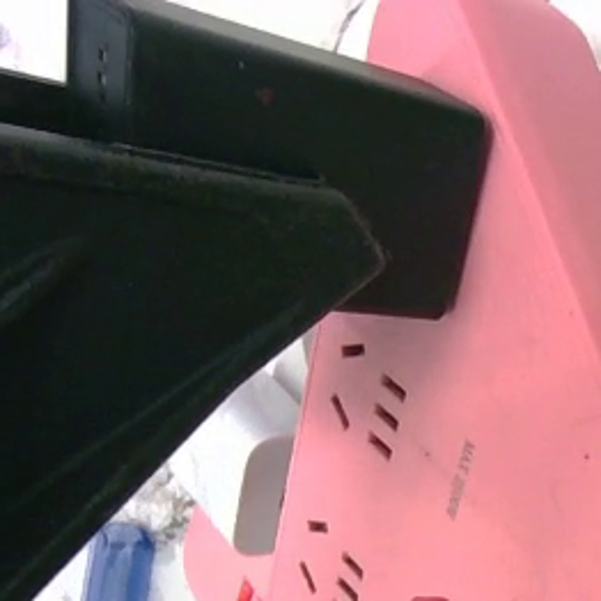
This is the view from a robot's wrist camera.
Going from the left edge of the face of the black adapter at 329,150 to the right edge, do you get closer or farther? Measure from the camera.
farther
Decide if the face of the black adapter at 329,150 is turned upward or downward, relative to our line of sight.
downward
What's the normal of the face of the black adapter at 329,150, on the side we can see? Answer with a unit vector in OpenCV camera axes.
x=0.41, y=0.26, z=-0.87
